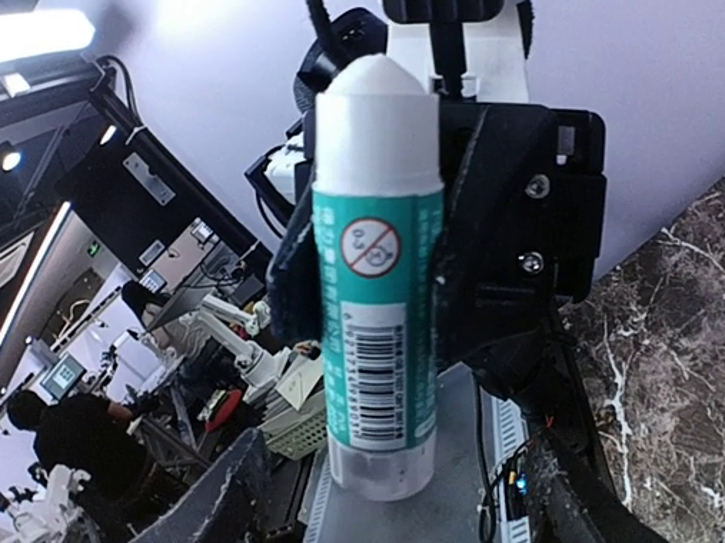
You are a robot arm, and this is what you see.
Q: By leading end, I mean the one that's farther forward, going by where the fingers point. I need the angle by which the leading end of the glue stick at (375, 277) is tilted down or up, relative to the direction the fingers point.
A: up by 75 deg
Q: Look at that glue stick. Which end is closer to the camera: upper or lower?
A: upper
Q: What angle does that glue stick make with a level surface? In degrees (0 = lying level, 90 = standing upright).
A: 47 deg
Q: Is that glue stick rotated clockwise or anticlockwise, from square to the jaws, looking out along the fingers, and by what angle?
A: 0 deg
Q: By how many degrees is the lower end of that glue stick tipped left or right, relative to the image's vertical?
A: right by 1 deg
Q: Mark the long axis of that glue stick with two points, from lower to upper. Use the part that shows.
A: (381, 501) and (373, 53)
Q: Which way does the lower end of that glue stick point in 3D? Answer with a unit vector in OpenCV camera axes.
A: (0.02, 0.95, 0.32)
